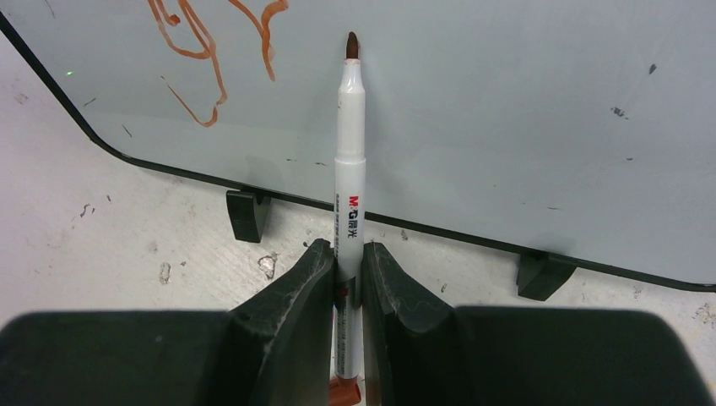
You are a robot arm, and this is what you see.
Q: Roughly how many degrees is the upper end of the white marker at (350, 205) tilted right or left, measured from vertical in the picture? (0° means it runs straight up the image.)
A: Right by 1°
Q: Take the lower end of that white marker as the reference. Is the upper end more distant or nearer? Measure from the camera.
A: Nearer
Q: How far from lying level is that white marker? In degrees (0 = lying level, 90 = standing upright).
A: 26°
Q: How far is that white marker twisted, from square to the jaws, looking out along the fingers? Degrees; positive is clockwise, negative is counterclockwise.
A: 1
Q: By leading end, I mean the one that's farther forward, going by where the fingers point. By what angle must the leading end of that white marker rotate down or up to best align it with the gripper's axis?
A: Turn it down by 61°
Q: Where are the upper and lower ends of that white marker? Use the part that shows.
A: (352, 32) and (347, 379)
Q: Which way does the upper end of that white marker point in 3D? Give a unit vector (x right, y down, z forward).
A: [0.02, -0.93, -0.36]
